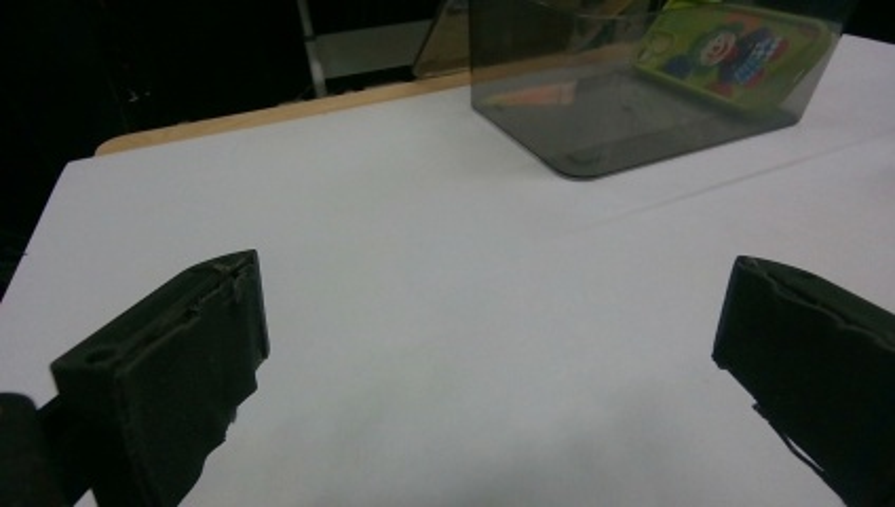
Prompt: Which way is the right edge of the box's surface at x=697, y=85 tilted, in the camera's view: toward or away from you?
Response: Away

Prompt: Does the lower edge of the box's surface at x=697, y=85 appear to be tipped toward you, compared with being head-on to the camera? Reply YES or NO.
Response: NO

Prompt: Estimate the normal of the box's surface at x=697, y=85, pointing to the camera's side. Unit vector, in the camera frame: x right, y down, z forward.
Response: x=0.40, y=0.57, z=-0.72

